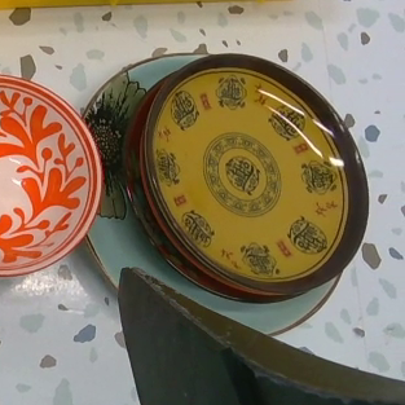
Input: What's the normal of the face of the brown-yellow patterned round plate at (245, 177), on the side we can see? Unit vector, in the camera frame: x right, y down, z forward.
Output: [0.55, -0.27, -0.79]
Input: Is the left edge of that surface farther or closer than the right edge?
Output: closer
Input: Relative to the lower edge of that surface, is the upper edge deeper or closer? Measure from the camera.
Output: deeper
